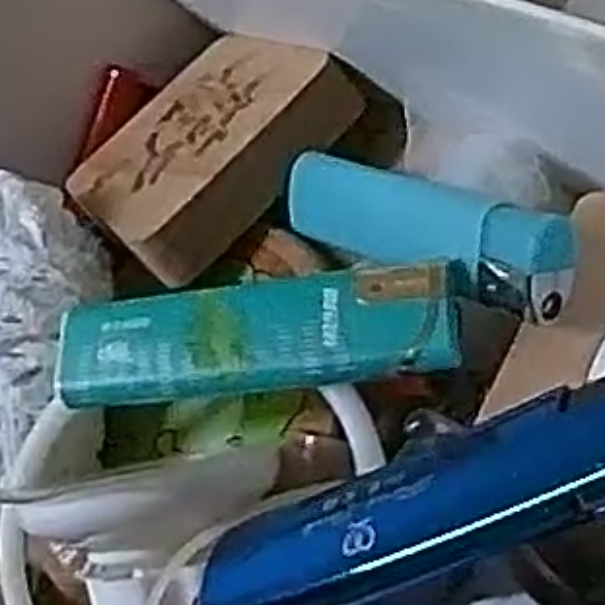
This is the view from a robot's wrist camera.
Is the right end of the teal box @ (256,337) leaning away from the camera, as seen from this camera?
nope
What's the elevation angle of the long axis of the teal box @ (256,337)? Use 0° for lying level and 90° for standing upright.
16°
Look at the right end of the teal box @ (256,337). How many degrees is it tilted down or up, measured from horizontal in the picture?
up by 6°
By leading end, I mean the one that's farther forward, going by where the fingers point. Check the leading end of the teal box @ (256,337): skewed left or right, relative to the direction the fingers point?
left
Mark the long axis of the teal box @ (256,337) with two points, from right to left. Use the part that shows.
(459,312) and (53,358)
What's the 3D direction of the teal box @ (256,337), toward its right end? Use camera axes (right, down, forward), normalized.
[0.93, -0.12, -0.36]
